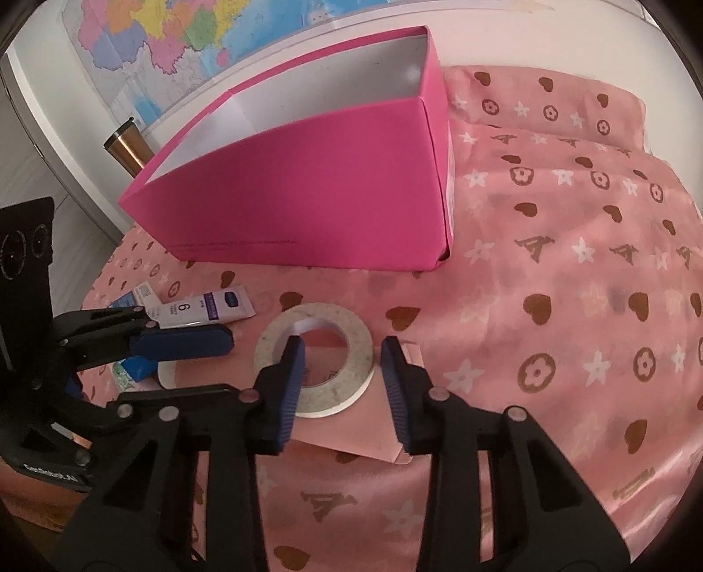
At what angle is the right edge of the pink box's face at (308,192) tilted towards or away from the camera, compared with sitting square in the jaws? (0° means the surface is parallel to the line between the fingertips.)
Towards by 16 deg.
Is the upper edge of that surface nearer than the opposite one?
Yes.
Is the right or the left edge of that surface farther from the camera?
Left.
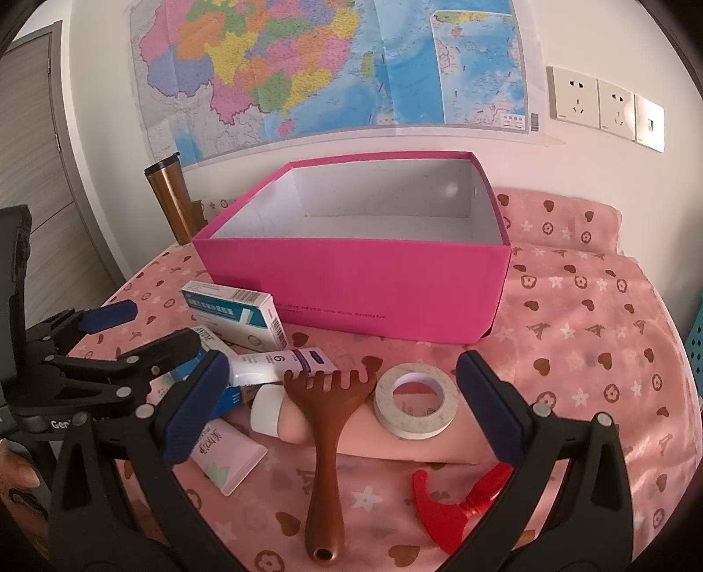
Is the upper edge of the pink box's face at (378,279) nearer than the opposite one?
Yes.
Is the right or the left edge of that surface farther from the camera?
Left.
